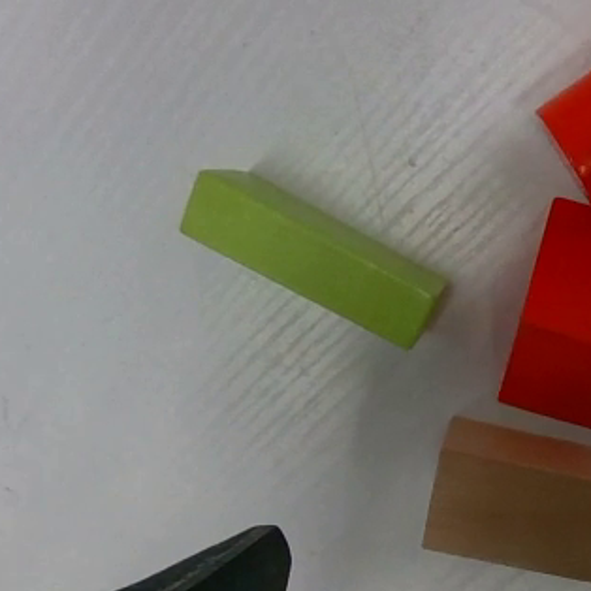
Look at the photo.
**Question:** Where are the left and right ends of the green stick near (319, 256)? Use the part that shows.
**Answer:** (190, 191) and (434, 315)

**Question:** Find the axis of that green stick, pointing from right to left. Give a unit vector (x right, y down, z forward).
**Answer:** [-0.88, -0.43, 0.20]

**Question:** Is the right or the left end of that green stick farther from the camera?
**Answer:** left

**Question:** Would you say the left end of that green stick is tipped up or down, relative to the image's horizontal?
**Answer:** up

